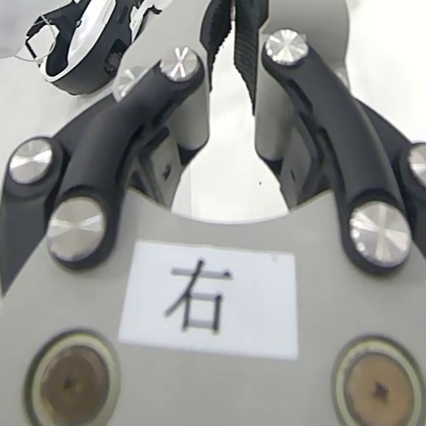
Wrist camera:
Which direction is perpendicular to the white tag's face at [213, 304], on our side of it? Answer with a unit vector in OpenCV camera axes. [0.00, -0.35, -0.94]
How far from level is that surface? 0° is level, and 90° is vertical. 45°.
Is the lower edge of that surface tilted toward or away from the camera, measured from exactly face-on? Toward.
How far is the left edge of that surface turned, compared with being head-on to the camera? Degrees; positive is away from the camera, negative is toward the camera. 0
